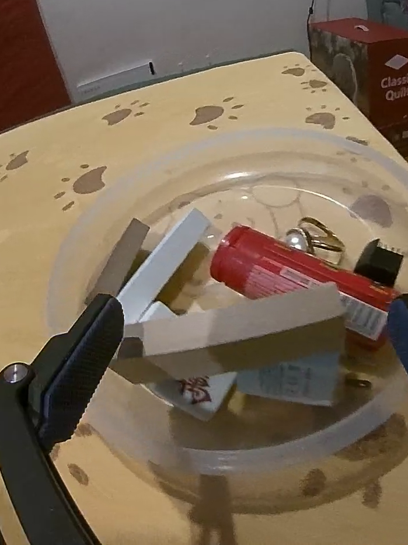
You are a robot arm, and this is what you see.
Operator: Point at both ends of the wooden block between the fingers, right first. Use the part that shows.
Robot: (344,312) and (109,359)
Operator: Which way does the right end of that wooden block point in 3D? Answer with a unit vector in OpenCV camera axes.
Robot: [0.93, -0.23, -0.27]
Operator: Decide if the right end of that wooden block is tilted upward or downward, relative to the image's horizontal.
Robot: upward
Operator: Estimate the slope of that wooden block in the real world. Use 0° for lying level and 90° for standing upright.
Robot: 6°
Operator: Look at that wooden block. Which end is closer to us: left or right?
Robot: the right end
